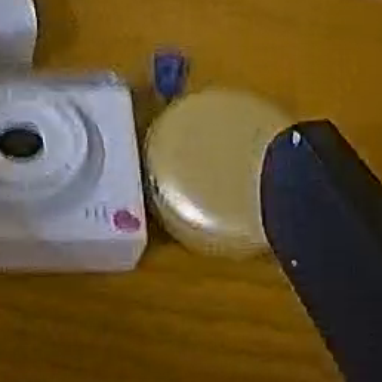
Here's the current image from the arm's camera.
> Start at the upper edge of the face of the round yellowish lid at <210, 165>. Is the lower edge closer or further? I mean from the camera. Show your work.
Normal (right, down, forward): [0.21, -0.51, -0.83]
Result: closer
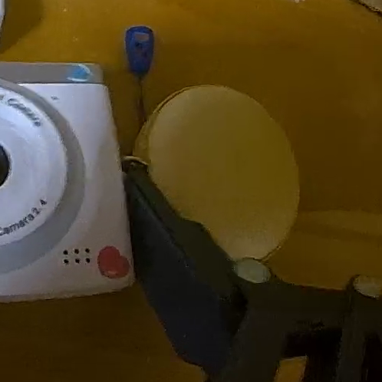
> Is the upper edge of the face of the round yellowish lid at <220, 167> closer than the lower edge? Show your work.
Normal (right, down, forward): [0.47, -0.30, -0.83]
Result: no
